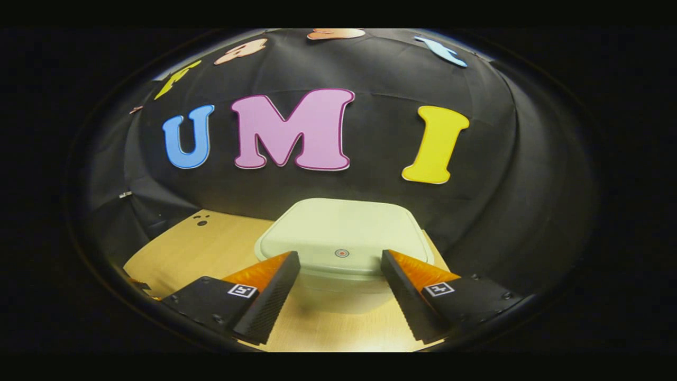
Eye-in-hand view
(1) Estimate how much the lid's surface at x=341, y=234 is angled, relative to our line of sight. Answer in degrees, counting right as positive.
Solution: 5
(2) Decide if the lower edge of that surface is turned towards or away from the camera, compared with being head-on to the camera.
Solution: Towards the camera.
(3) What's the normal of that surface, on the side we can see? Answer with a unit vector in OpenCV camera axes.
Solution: [0.04, -0.94, -0.34]
